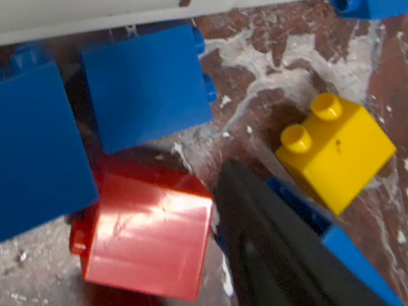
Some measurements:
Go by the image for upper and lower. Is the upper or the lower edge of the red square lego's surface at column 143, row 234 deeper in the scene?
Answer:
The lower edge.
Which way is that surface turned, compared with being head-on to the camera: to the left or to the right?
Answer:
To the right.
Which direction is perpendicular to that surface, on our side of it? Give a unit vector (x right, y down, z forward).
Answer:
[0.37, 0.34, -0.86]
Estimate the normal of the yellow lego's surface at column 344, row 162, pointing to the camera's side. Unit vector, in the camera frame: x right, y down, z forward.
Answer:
[0.39, 0.35, -0.85]
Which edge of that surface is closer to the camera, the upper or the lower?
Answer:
The upper edge.
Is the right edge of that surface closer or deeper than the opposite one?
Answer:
Deeper.
